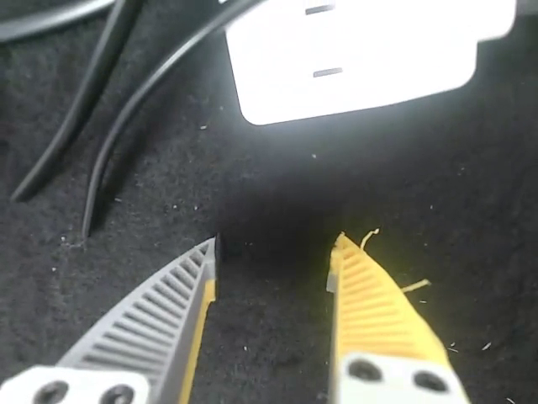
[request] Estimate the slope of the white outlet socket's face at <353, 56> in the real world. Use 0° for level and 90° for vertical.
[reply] 4 deg
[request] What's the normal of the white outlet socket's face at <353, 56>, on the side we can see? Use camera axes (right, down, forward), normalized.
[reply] x=-0.03, y=0.43, z=-0.90
